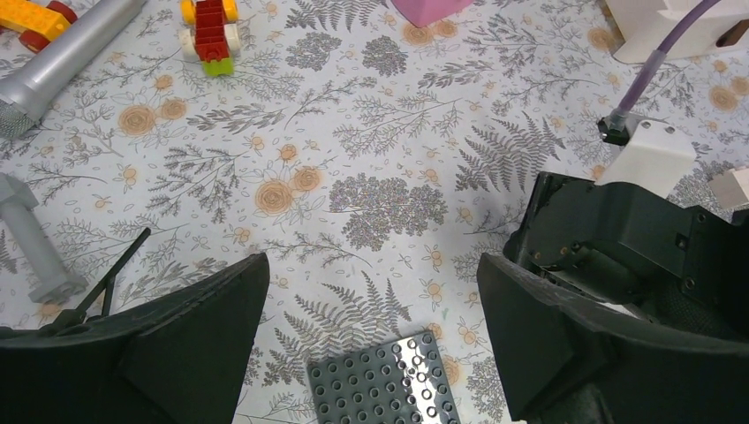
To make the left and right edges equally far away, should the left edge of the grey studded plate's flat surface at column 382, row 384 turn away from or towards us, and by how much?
turn it 6° away from us
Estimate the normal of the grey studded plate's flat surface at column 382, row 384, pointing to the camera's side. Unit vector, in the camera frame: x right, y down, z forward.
x=0.09, y=-0.30, z=-0.95
